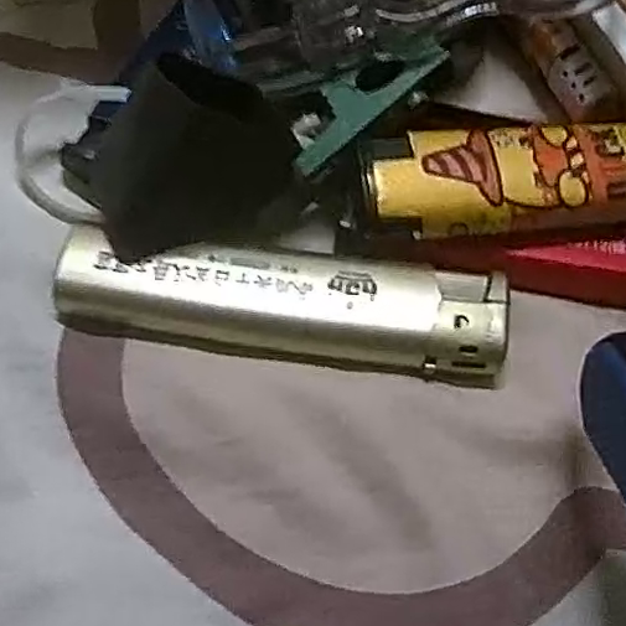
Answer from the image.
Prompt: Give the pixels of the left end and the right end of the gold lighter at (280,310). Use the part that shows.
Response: (53,282) and (508,327)

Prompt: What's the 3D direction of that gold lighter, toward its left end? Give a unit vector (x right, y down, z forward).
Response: x=-1.00, y=-0.09, z=0.01

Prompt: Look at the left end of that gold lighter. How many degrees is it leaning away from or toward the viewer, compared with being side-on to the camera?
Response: 3 deg away.

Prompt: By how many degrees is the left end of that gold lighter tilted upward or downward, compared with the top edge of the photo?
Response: 6 deg up.

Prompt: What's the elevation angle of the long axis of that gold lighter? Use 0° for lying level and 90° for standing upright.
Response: 4 deg.

